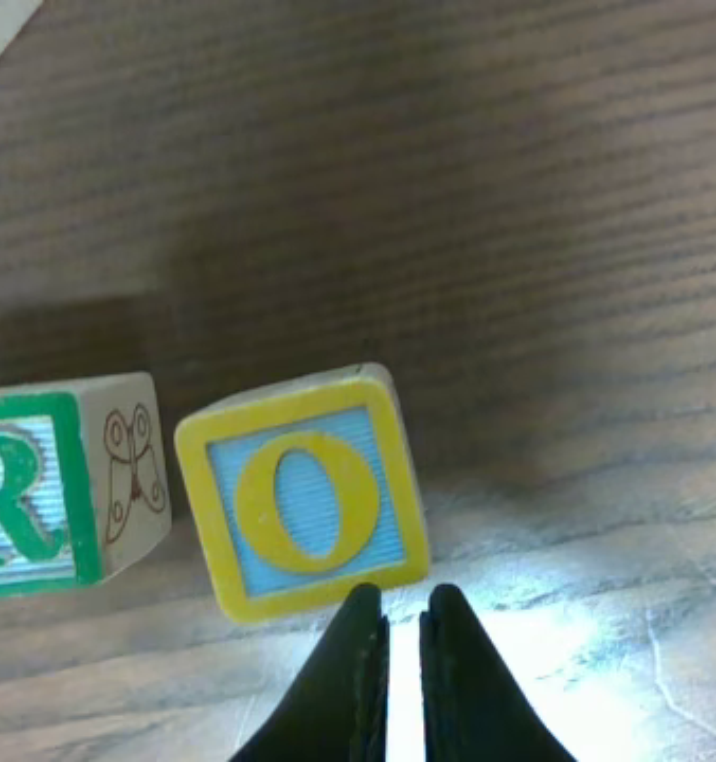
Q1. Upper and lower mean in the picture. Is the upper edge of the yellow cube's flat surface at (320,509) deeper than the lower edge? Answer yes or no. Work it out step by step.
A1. Normal (right, down, forward): [-0.05, 0.11, -0.99]
Result: No

